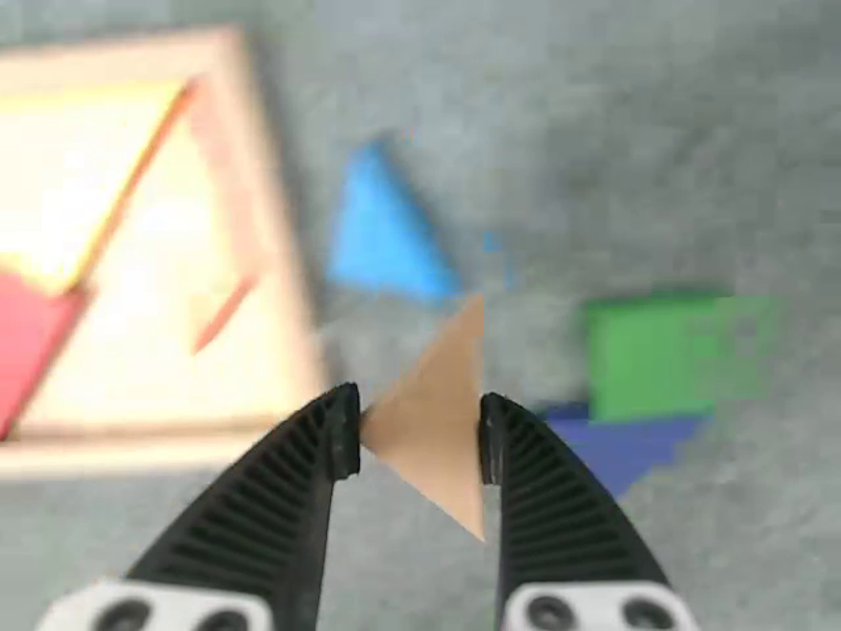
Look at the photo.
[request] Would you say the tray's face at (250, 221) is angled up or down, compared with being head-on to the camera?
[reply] down
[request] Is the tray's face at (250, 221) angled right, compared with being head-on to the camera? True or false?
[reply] false
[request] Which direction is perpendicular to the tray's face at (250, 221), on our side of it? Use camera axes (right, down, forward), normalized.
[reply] x=-0.08, y=0.53, z=-0.84
